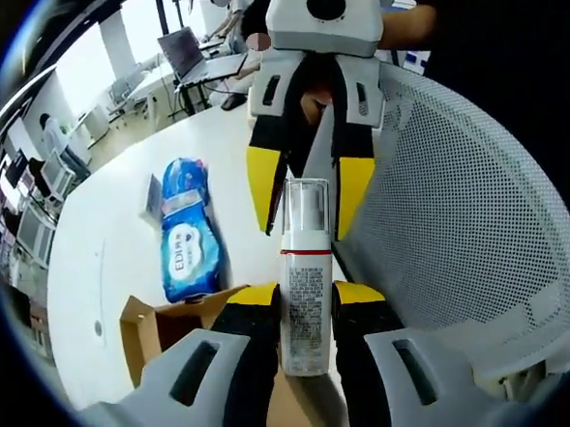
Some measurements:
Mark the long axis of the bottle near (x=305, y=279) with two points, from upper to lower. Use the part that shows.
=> (x=306, y=179) and (x=304, y=376)
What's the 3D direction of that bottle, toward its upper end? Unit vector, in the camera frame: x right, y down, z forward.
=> x=0.04, y=-0.98, z=0.20
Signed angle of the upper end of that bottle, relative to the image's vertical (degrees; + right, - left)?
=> 1
